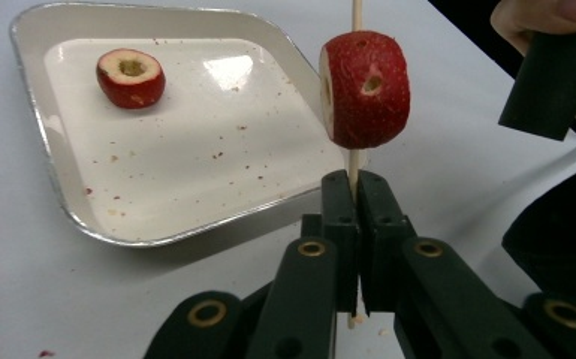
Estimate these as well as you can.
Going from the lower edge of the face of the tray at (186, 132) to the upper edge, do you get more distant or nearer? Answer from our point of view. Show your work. Normal (right, down, forward): x=0.29, y=-0.57, z=-0.77
Result: More distant.
